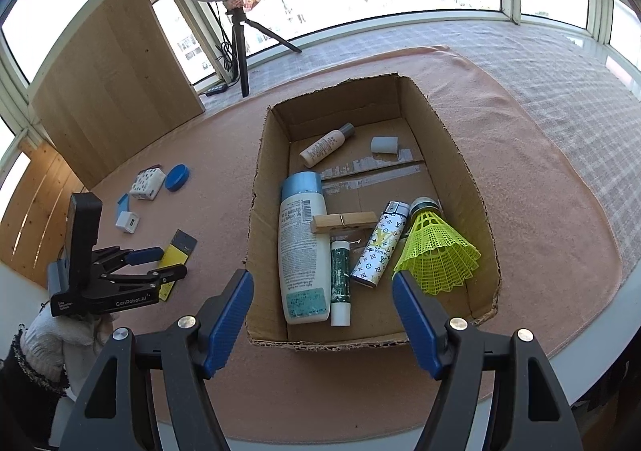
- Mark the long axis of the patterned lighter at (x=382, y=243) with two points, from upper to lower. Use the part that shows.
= (x=402, y=201) and (x=361, y=284)
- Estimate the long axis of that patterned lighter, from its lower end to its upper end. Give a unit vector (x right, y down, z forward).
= (0.51, -0.77, 0.39)
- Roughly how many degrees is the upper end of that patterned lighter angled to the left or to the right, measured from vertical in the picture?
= 26 deg right
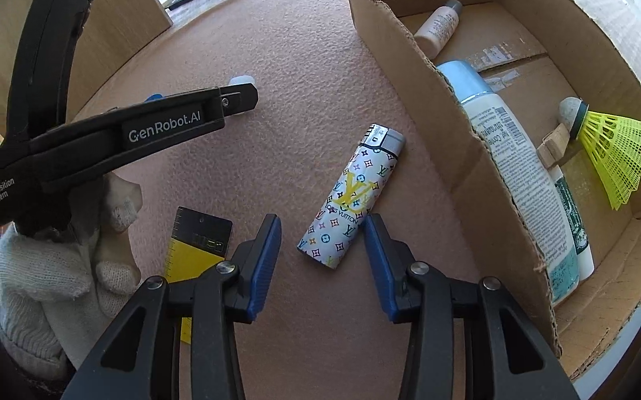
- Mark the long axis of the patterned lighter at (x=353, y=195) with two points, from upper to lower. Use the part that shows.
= (x=390, y=127) and (x=315, y=260)
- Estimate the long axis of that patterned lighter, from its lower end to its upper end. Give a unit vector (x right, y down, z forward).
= (0.51, -0.85, 0.14)
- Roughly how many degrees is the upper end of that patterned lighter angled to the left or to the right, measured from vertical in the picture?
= 29 deg right
